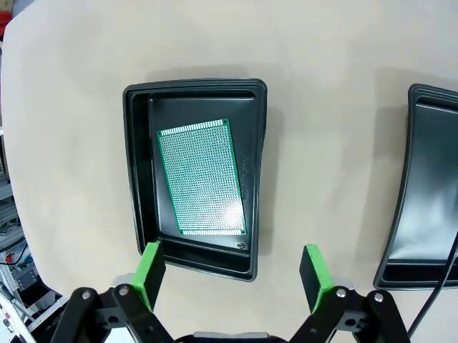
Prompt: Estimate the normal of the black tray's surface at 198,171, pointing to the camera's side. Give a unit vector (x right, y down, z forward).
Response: (-0.29, 0.25, -0.93)

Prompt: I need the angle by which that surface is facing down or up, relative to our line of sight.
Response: Down by 16°

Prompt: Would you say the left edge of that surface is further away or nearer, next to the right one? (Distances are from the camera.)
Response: Further away

